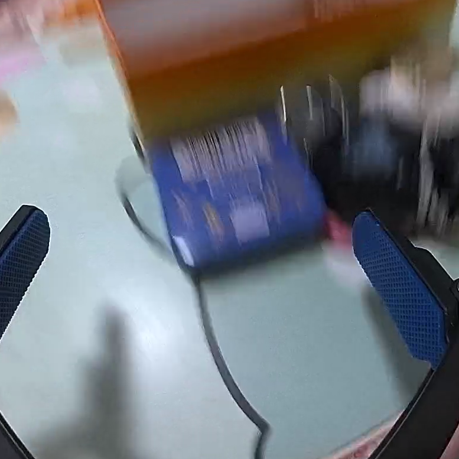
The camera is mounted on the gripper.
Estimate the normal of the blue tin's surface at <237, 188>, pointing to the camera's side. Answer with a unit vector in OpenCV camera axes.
[-0.04, -0.45, -0.89]
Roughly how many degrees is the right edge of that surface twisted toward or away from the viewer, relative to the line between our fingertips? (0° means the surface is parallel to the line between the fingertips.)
toward by 7°
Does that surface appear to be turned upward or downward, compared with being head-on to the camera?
up
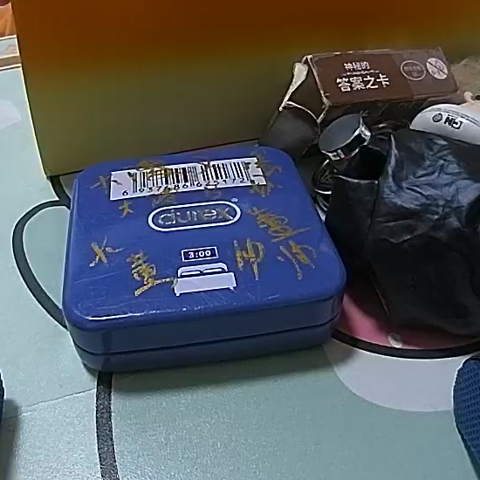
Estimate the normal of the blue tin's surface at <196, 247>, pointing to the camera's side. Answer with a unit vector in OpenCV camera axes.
[0.02, -0.70, -0.71]
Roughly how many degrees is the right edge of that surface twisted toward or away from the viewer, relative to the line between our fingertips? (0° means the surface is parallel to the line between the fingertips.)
toward by 1°
